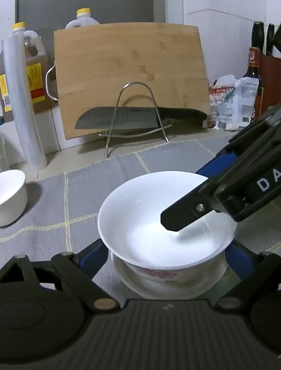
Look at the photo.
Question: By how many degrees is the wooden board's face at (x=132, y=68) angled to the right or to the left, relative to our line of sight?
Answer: 15 degrees right.

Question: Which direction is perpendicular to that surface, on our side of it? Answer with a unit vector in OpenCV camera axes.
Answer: x=0.29, y=0.22, z=-0.93

